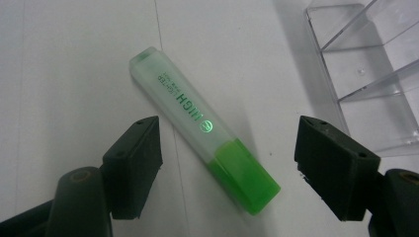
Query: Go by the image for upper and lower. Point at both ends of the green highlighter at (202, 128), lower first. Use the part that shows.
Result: (266, 204) and (138, 53)
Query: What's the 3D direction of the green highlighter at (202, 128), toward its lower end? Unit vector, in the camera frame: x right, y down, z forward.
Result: (0.65, 0.75, -0.14)
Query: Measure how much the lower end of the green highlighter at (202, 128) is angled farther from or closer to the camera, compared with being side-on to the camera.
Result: closer by 8°
